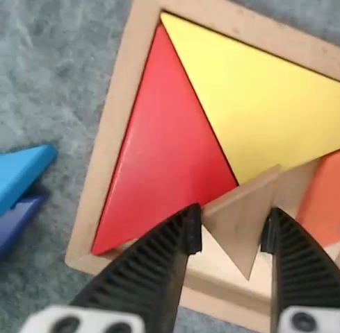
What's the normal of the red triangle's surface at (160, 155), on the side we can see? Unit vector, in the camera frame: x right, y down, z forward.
(-0.19, 0.35, -0.92)

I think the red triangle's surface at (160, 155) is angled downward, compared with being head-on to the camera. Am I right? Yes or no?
yes

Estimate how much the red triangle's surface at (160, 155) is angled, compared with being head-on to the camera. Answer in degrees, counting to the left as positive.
14

